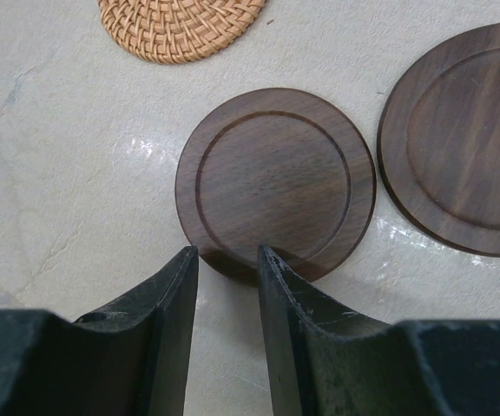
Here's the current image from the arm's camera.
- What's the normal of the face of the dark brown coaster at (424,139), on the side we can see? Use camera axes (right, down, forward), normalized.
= x=-0.18, y=-0.02, z=-0.98
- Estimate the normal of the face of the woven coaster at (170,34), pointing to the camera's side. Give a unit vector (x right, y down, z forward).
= x=-0.20, y=-0.04, z=-0.98
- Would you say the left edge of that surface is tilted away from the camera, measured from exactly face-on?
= Yes
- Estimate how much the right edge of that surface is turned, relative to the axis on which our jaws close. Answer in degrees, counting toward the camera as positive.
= 15
